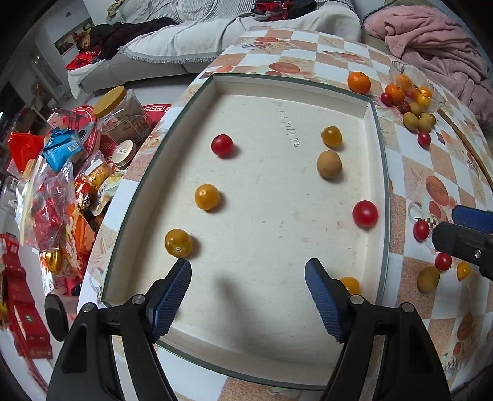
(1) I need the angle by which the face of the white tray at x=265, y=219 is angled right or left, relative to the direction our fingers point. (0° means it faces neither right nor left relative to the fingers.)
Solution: 7° left
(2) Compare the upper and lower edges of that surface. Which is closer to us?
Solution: lower
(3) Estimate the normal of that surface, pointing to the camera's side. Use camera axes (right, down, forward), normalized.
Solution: [-0.10, -0.40, -0.91]
